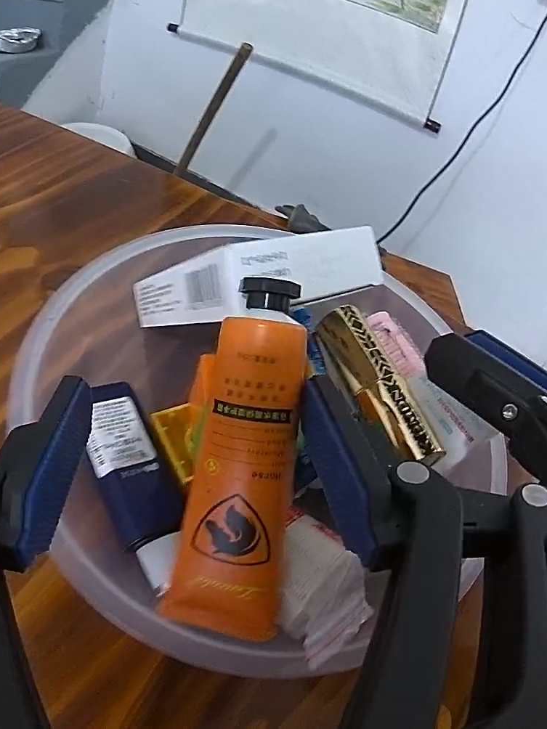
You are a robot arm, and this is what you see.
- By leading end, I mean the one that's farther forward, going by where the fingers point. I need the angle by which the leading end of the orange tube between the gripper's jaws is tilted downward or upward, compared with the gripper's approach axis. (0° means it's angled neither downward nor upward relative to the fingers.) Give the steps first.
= Ends: upper (273, 279); lower (211, 634)
Axis, lower to upper (right, down, forward): x=0.13, y=-0.99, z=0.05
Fingers: x=-0.18, y=-0.46, z=0.87
Result: Up by 61 degrees.
